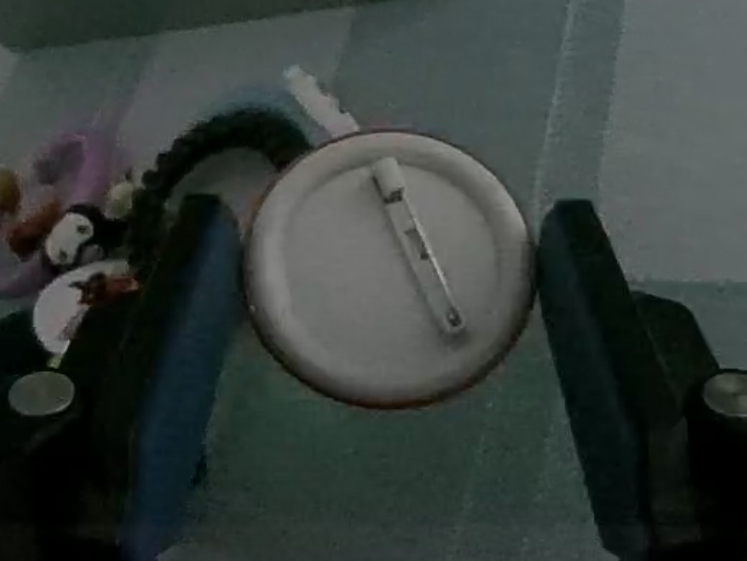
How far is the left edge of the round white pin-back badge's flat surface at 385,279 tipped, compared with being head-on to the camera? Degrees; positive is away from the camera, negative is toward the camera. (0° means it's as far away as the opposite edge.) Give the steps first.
Normal (right, down, forward): x=0.04, y=-0.18, z=-0.98
Result: -3
